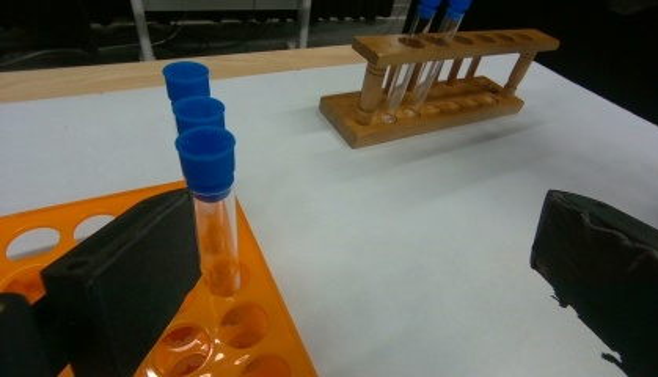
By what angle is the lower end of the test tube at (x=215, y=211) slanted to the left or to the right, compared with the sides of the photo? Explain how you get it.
Ends: lower (x=228, y=296); upper (x=202, y=126)
Result: 8° to the right.

